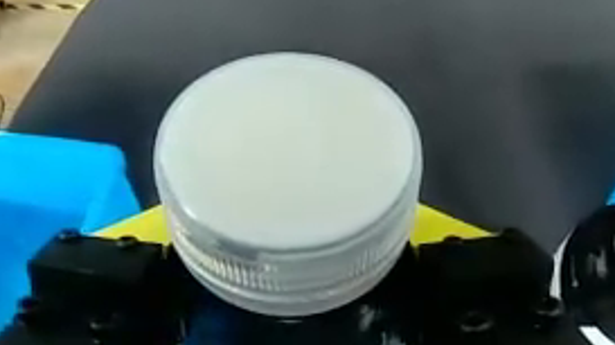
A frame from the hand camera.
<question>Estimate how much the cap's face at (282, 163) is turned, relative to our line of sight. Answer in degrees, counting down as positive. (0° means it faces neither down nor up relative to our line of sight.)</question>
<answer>-29</answer>
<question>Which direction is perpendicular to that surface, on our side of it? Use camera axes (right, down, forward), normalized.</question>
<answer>[0.02, -0.47, -0.88]</answer>
